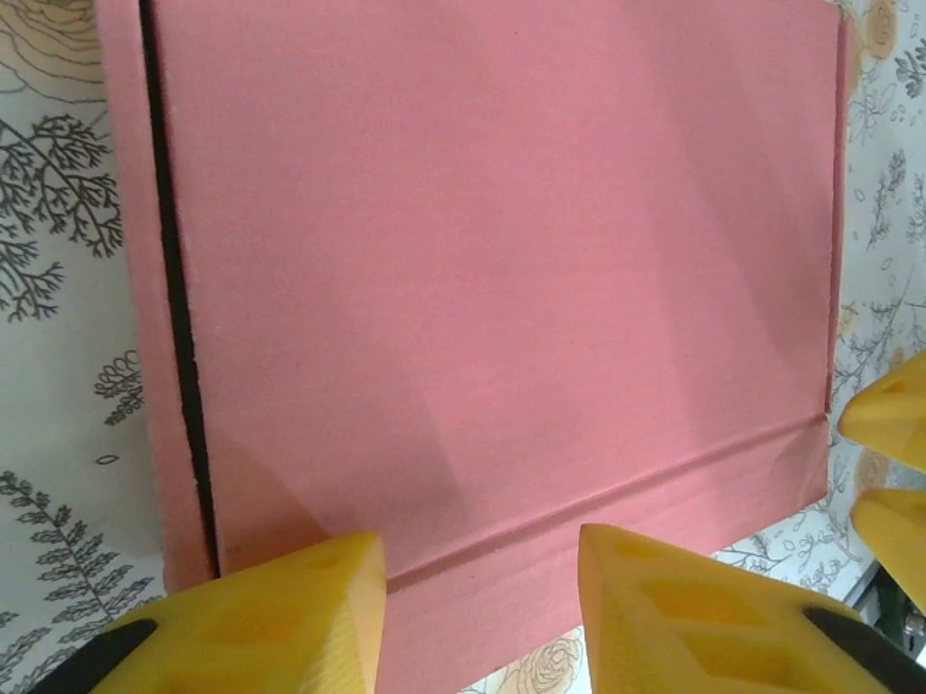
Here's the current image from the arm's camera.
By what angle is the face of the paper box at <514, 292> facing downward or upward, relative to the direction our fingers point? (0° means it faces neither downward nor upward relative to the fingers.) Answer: Upward by 21°
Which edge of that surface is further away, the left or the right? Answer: The right edge
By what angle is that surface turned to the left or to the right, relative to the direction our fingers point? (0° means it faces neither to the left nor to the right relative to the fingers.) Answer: To the right by 35°
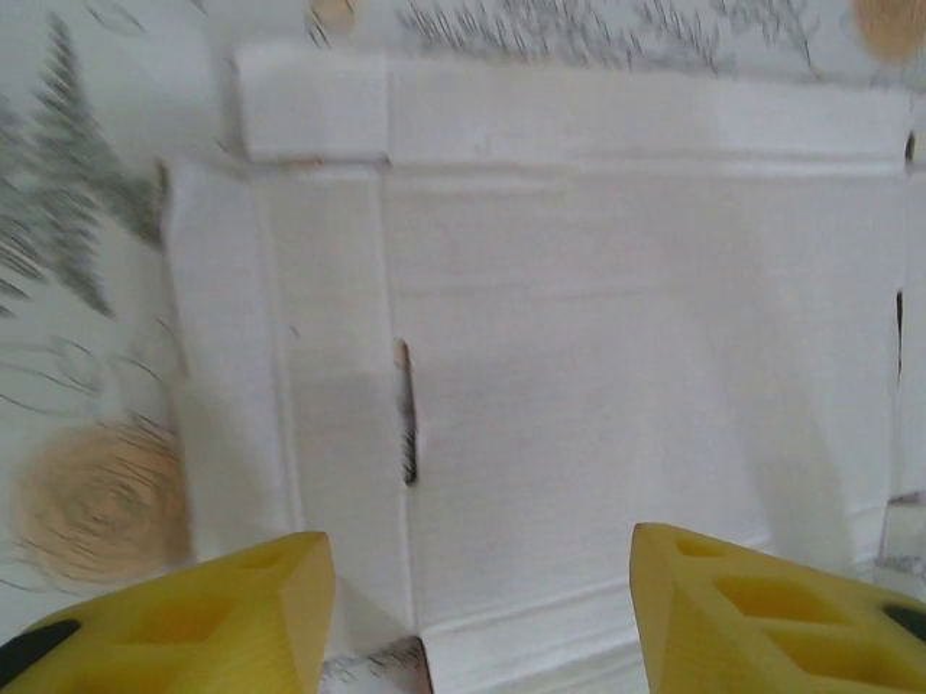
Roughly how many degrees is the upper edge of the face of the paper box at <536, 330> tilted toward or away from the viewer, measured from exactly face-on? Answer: Toward the viewer by 6°
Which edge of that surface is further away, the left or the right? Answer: The right edge
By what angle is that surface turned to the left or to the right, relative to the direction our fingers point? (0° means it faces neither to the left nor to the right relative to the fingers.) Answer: To the right by 22°
